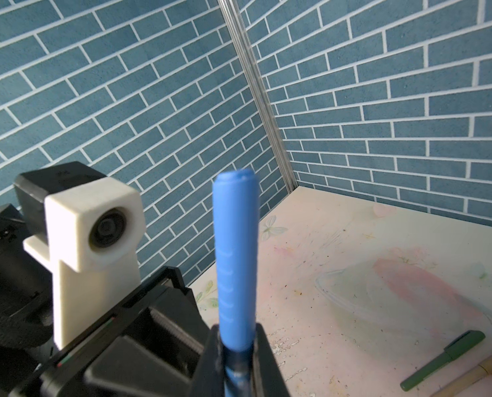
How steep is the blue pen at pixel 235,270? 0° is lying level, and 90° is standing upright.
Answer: 63 deg
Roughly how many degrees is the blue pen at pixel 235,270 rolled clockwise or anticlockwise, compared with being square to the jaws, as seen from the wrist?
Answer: 1 deg anticlockwise
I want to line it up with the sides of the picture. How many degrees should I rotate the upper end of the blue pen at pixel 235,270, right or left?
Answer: Turn it 1 deg right
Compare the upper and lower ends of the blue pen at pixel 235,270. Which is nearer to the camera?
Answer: Upper
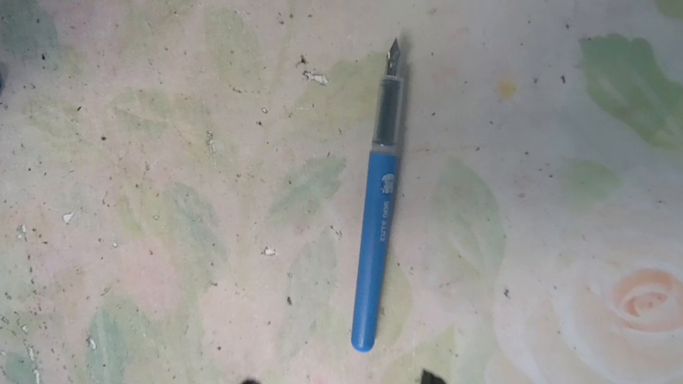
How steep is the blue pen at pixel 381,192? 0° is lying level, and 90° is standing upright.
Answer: 0 deg
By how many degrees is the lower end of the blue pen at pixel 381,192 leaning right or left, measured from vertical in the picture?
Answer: 7 deg left
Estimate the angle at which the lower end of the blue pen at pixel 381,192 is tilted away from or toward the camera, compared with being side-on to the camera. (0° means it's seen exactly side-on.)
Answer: 7 deg away
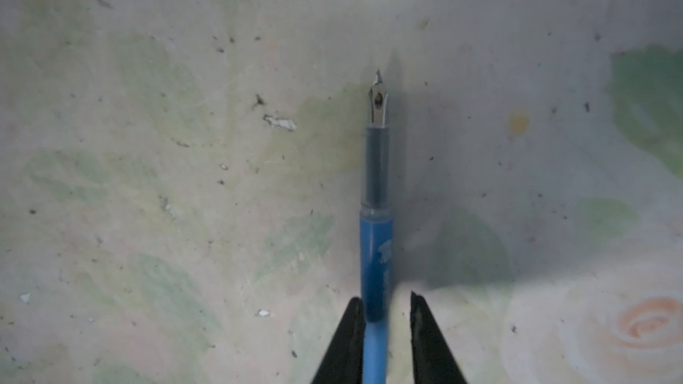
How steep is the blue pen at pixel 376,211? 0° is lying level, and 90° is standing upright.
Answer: 4 deg
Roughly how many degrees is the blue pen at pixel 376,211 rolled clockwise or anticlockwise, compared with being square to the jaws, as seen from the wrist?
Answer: 1 deg clockwise
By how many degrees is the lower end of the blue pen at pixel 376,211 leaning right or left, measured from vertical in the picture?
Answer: 1 deg left
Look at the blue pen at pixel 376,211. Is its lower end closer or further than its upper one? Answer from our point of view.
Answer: Further
